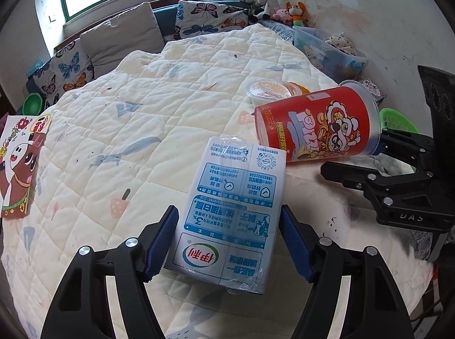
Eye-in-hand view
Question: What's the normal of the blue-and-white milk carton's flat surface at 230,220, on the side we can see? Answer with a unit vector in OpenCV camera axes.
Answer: x=-0.01, y=-0.49, z=-0.87

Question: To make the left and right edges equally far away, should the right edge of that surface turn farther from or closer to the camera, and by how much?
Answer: 0°

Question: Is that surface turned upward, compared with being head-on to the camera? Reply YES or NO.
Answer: YES

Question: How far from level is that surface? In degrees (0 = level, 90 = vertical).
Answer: 1°

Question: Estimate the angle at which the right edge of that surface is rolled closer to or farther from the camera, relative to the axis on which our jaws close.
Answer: closer to the camera by 2°

